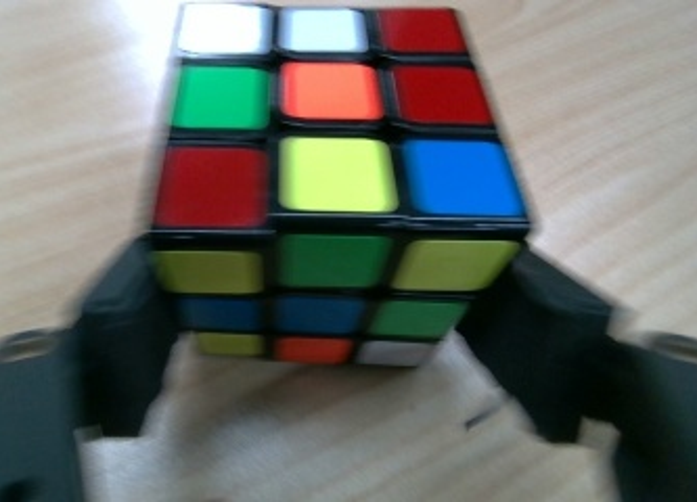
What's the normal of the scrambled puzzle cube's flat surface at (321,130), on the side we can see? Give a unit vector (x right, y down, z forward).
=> [0.12, -0.49, -0.86]
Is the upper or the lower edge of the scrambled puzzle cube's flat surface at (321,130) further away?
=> The upper edge
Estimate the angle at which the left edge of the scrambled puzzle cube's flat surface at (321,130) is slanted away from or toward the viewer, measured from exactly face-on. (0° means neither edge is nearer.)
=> Toward the viewer by 4°
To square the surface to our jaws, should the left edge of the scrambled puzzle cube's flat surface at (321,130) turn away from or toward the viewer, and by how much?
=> Turn it toward the viewer by 2°
